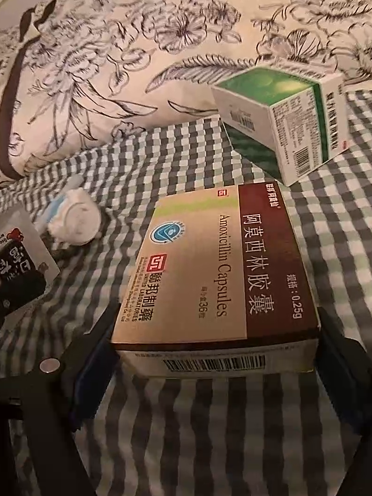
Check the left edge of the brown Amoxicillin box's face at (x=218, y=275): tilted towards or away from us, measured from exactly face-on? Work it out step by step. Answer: Normal (right, down, forward): [-0.23, -0.73, -0.64]
Result: Away from us.
